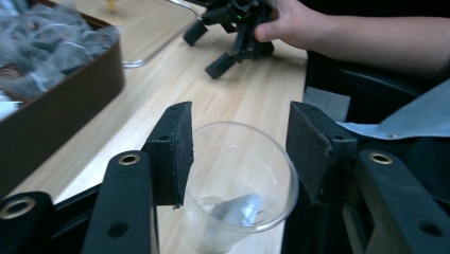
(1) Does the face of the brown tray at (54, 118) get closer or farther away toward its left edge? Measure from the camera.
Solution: closer
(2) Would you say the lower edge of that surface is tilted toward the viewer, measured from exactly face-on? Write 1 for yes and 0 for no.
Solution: 0
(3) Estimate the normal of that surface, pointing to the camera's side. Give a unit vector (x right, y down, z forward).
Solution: x=0.92, y=0.37, z=-0.08
